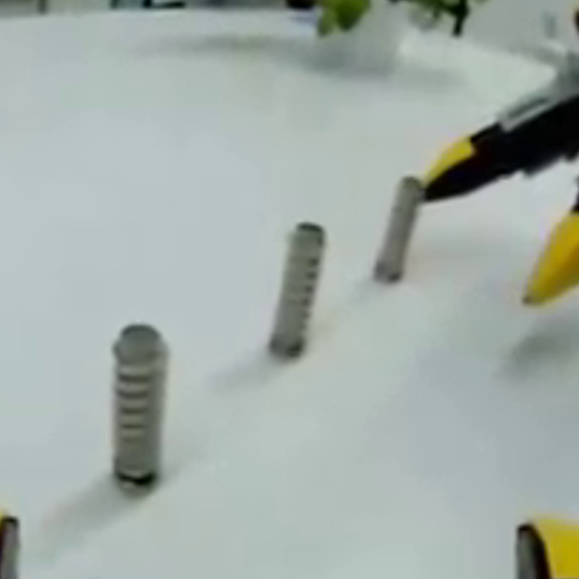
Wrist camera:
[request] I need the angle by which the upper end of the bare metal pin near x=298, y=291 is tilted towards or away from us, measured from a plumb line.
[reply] 2 degrees towards us
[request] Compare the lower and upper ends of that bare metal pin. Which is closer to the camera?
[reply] the upper end
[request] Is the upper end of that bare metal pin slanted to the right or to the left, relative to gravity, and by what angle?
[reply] 1 degree to the right
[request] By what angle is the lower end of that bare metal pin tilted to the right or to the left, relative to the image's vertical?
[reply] 11 degrees to the left
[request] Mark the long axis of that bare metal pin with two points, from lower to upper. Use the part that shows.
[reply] x=285, y=358 and x=312, y=223
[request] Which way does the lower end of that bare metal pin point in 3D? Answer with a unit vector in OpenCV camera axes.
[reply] (-0.16, 0.83, 0.54)
